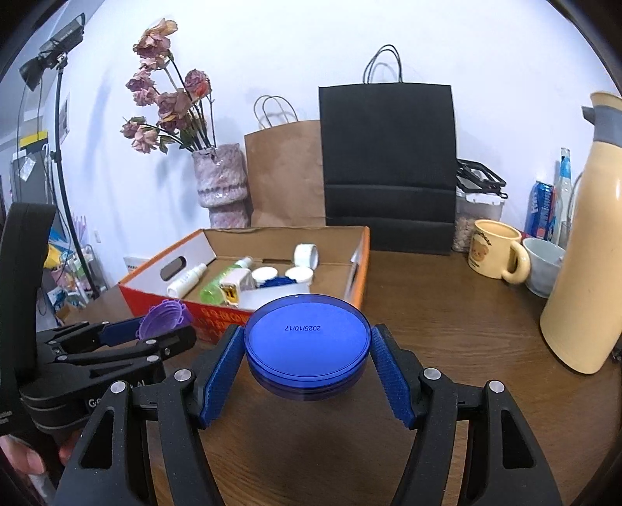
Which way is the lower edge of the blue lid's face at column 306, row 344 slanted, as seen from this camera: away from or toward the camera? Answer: Toward the camera.
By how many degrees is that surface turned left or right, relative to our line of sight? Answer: 1° left.
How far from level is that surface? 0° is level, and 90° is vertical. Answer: 5°.
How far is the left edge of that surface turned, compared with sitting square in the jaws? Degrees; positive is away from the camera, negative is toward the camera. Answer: 1
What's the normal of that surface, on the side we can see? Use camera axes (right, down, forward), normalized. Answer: [-0.01, -0.90, -0.43]
